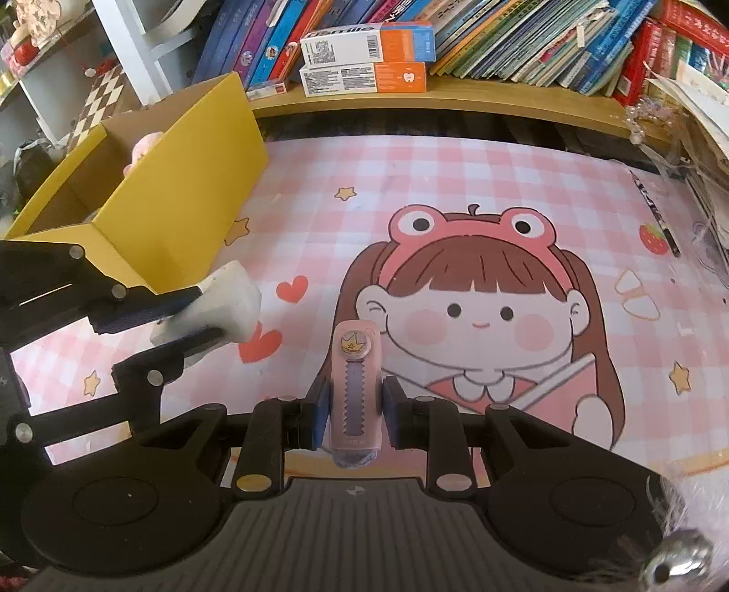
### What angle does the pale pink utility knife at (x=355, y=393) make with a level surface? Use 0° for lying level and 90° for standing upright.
1 degree

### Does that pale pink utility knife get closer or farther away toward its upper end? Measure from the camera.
Farther away

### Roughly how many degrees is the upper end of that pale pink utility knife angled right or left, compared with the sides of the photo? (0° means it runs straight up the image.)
1 degree right

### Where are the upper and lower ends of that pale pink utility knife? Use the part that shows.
(x=356, y=319) and (x=354, y=467)

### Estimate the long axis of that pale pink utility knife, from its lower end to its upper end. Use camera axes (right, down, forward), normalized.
[-0.01, -0.83, 0.56]

